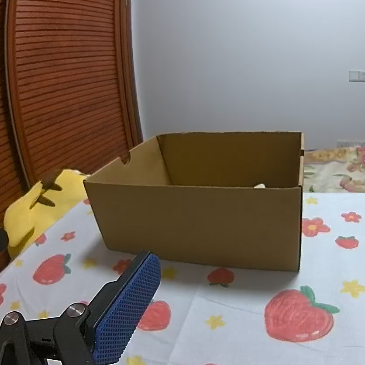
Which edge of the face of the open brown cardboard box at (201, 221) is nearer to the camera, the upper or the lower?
upper

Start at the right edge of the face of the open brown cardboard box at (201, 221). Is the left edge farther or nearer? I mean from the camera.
farther

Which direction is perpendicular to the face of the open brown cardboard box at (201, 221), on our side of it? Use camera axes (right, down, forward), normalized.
[-0.39, 0.47, -0.79]

